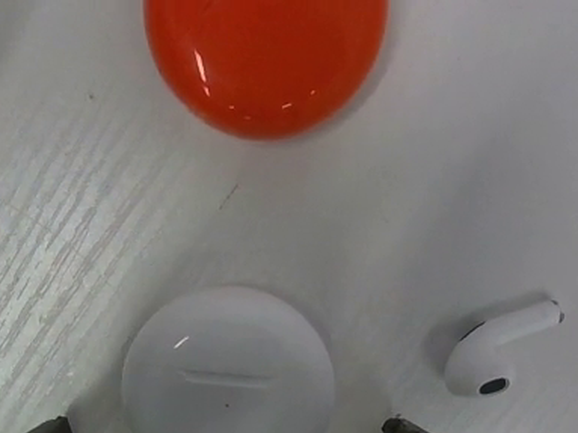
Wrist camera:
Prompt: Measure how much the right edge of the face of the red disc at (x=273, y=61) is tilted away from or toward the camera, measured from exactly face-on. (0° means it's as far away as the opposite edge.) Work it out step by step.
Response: Normal (right, down, forward): (0.16, 0.15, -0.98)
Result: 8° away from the camera.

